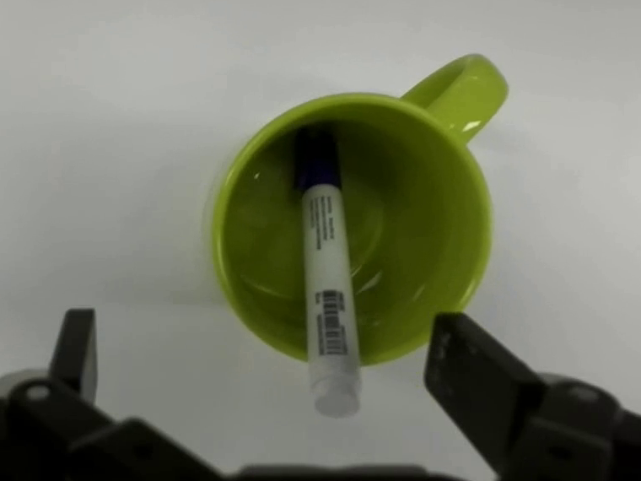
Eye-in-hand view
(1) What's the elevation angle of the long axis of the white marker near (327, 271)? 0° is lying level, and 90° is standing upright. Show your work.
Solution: Ends: lower (338, 417); upper (315, 127)
Axis, upper to lower (right, down, forward): x=0.05, y=0.67, z=-0.74
Up: x=0.21, y=0.09, z=-0.97
Result: 52°
